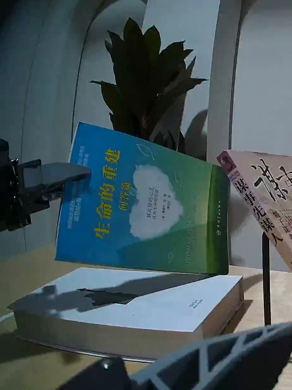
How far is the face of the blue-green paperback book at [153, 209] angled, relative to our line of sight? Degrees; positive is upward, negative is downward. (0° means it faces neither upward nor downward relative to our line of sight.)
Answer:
14
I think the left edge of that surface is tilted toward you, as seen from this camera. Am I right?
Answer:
yes
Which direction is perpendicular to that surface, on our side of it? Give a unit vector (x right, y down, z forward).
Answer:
(0.42, -0.25, -0.87)
